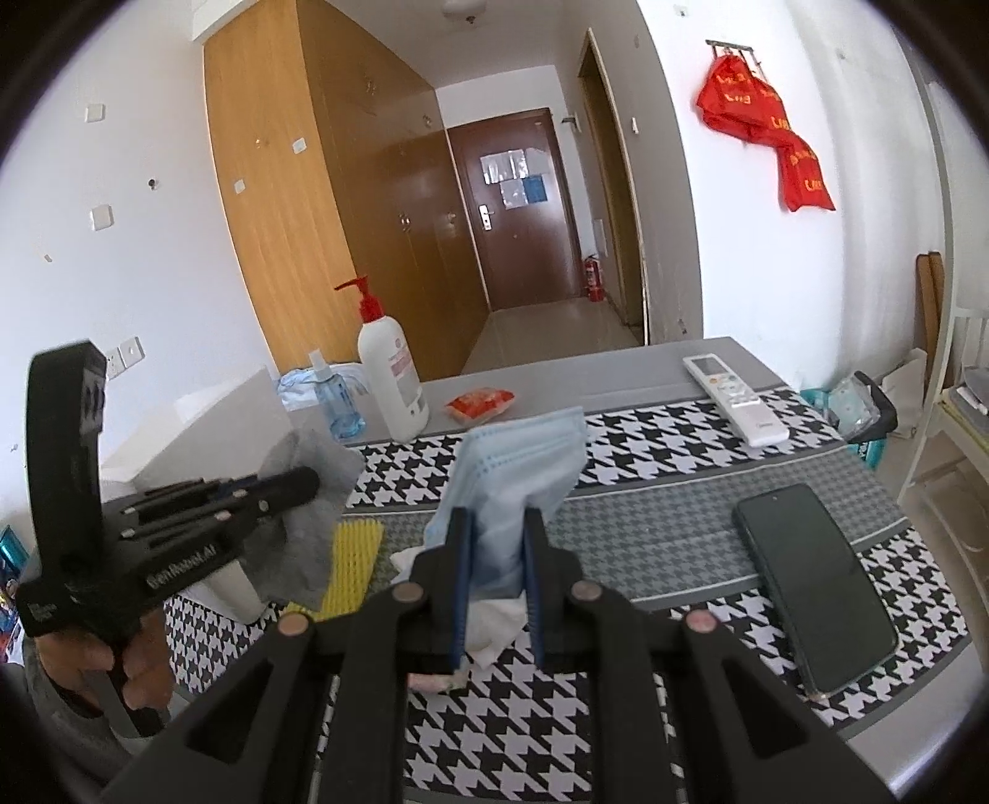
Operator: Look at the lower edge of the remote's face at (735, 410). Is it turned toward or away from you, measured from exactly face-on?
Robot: Toward.
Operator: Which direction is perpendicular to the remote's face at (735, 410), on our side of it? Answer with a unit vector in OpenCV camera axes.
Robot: [-0.23, -0.86, -0.45]
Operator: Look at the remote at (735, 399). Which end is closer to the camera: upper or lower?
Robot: The lower end.
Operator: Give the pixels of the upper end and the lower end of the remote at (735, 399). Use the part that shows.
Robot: (689, 350) and (778, 450)
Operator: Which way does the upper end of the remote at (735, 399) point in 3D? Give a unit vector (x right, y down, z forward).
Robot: [0.07, -0.48, 0.88]
